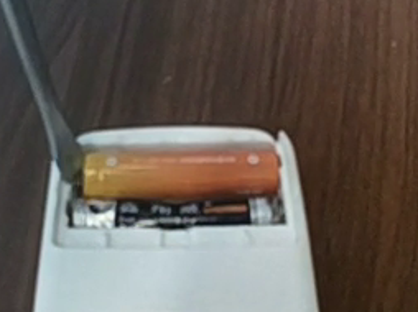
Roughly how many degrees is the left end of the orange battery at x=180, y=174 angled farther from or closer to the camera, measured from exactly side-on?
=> 1° closer.
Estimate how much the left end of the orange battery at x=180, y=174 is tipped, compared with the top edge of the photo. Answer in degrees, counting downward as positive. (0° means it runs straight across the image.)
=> 0
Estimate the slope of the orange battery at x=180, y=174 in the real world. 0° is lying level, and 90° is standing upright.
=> 35°.
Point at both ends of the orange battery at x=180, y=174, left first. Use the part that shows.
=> x=82, y=174 and x=279, y=174
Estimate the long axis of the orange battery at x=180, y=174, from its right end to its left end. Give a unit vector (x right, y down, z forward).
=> [-1.00, 0.00, -0.07]
